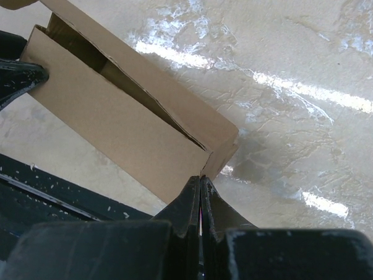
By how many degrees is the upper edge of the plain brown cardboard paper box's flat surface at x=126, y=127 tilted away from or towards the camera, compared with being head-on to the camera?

2 degrees towards the camera.

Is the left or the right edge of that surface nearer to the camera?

The right edge.

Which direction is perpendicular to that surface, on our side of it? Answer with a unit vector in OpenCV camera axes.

(-0.36, 0.07, -0.93)

